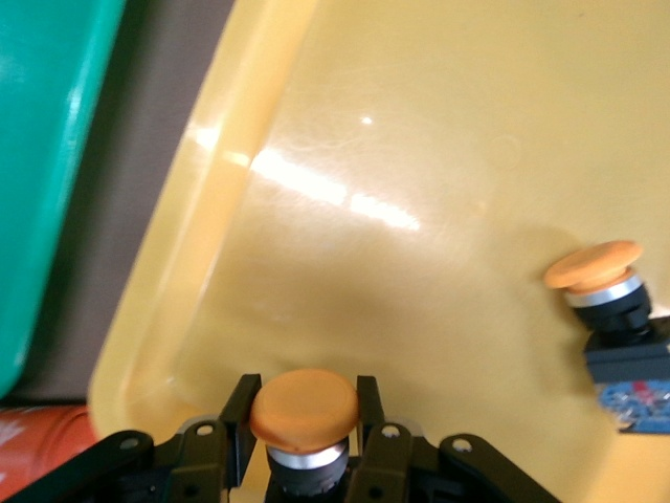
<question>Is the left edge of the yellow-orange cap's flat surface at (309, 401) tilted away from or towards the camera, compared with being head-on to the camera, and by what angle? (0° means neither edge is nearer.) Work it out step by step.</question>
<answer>Normal (right, down, forward): [-0.01, -0.95, -0.32]
Result: 3° away</answer>
